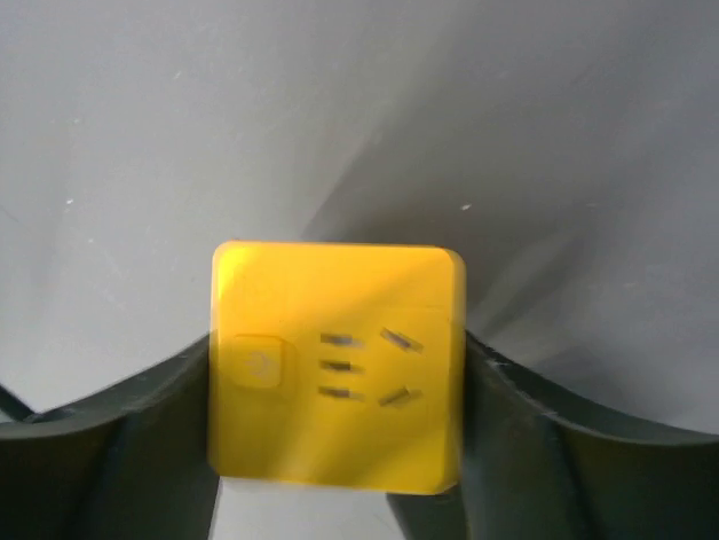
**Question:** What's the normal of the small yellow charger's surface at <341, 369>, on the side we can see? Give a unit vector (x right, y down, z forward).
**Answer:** [-0.07, -0.02, -1.00]

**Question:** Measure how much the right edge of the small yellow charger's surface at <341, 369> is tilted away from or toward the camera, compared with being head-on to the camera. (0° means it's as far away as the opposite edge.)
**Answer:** 6° toward.

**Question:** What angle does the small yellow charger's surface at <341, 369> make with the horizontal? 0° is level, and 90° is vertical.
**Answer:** 34°.

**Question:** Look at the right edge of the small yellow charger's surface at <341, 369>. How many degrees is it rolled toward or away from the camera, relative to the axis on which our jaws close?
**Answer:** 6° toward.

